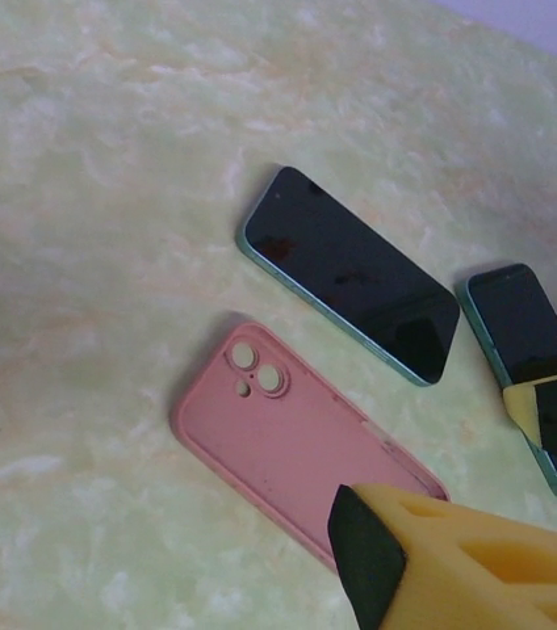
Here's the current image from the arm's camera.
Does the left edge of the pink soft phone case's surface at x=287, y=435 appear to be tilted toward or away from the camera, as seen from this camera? Toward the camera
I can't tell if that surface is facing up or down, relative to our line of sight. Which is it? Up
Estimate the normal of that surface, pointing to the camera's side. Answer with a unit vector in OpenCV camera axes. x=0.54, y=-0.34, z=-0.77
